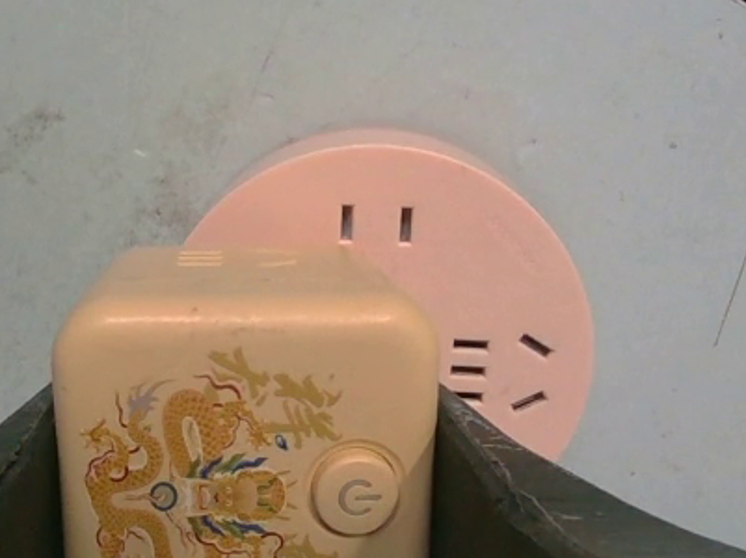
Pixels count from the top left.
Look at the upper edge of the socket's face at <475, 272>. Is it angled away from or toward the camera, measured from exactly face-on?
toward the camera

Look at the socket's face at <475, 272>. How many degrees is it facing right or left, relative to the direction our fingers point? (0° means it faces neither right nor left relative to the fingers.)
left by 2 degrees

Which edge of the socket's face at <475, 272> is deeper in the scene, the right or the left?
the right edge

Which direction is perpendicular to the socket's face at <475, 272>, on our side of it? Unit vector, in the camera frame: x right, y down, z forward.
x=0.10, y=0.31, z=-0.95

